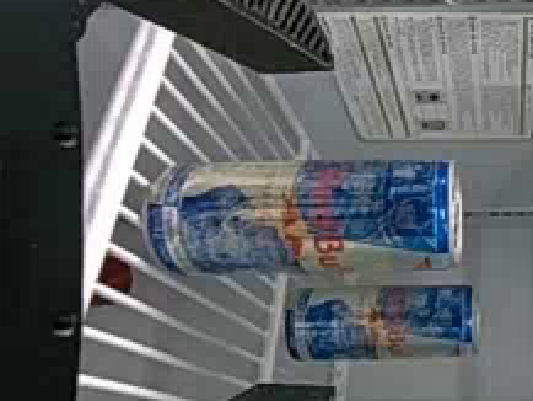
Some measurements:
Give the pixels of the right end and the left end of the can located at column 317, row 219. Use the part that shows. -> column 461, row 220 and column 144, row 217
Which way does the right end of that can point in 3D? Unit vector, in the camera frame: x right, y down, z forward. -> x=0.91, y=0.00, z=-0.41
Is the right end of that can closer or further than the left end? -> Closer
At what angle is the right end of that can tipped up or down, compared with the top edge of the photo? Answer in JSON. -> {"direction": "none", "degrees": 0}
